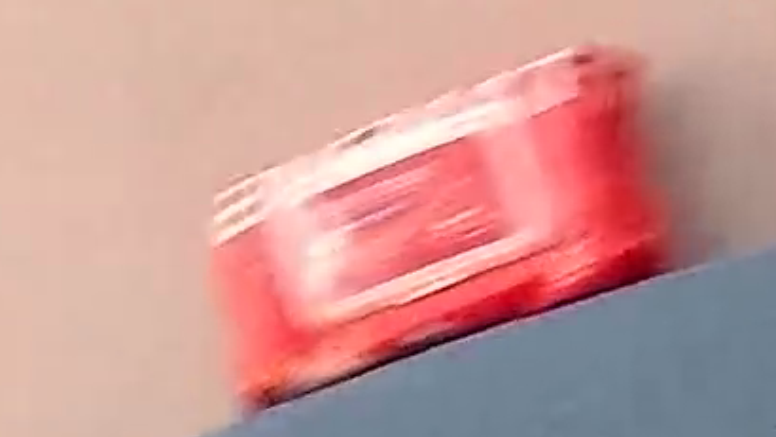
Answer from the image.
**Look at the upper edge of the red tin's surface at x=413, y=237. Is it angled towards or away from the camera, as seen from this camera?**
Away

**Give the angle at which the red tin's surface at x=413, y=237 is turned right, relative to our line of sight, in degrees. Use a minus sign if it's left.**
-23

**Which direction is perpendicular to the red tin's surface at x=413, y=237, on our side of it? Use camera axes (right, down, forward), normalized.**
[-0.40, -0.23, -0.89]

